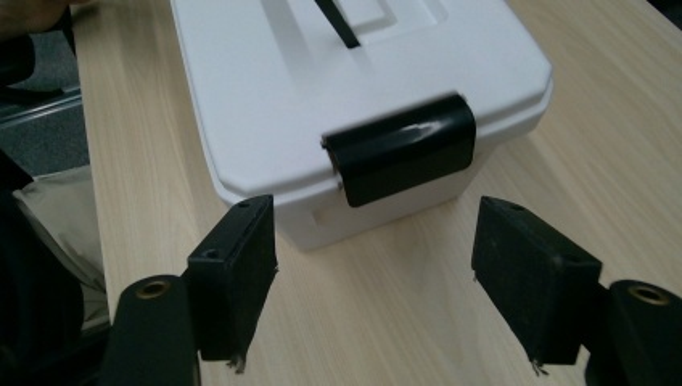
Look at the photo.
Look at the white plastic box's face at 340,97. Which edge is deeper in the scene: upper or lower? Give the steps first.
Normal (right, down, forward): [-0.05, -0.39, -0.92]
Result: upper
